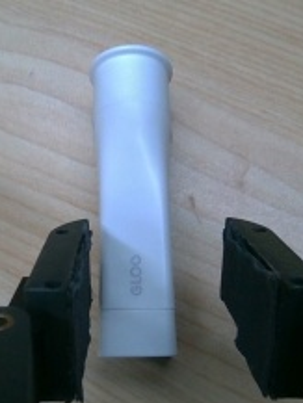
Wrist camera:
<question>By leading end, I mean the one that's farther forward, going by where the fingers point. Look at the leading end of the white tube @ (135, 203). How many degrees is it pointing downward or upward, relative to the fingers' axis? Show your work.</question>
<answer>Ends: upper (133, 45); lower (136, 356)
Axis, lower to upper (right, down, forward): [-0.02, -0.95, 0.32]
Fingers: [-0.07, -0.24, 0.97]
Result: upward by 57°</answer>
